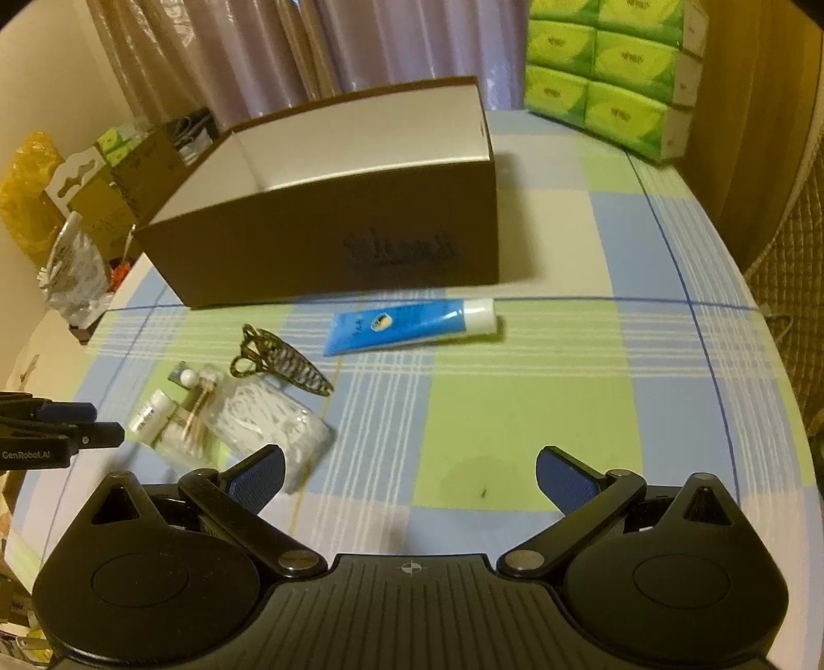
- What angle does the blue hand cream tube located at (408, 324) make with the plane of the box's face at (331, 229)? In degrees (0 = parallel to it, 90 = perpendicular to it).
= 2°
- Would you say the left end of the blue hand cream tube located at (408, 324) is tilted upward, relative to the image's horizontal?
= no
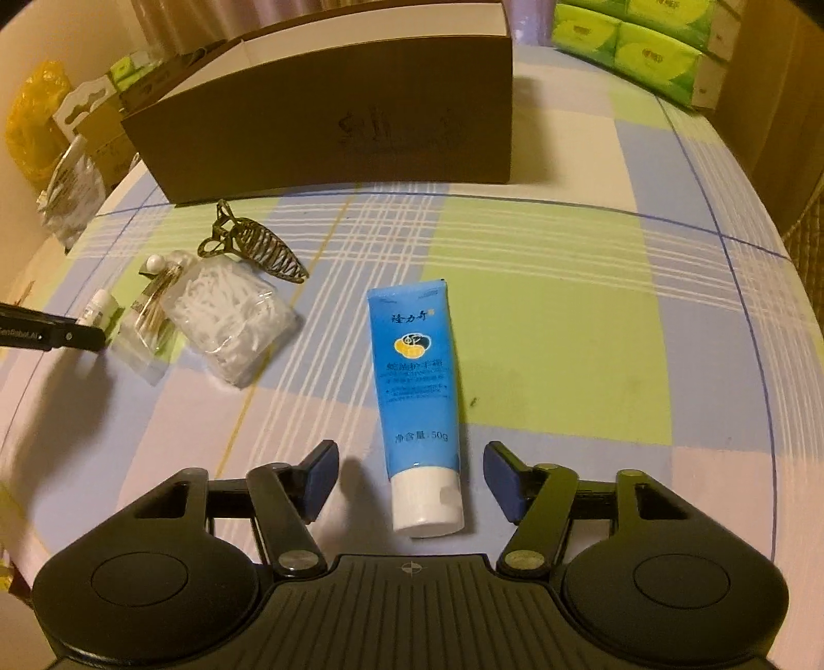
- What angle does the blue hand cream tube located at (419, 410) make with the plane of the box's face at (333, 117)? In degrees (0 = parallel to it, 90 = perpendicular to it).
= 73°
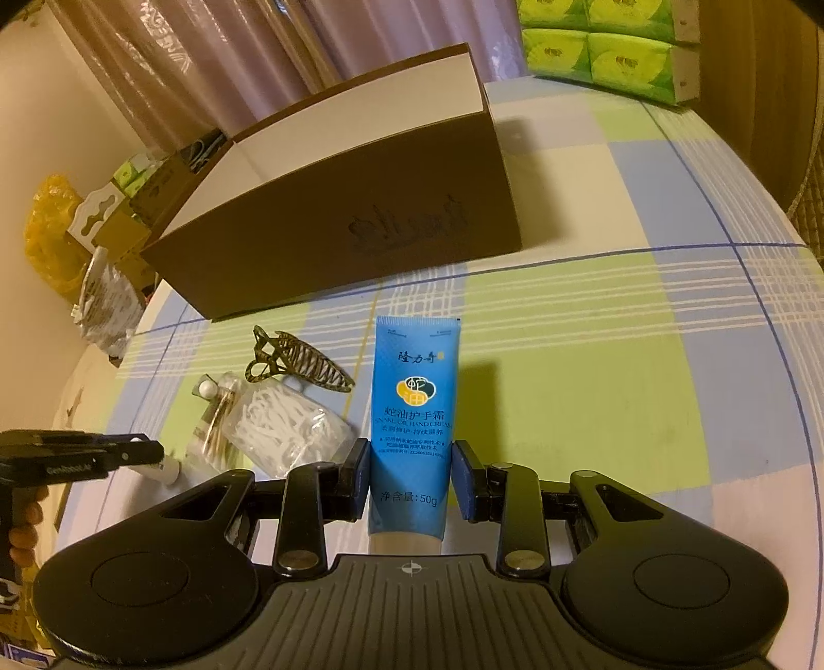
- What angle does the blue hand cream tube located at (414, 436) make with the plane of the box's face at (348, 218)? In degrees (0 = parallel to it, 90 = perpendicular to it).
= 73°
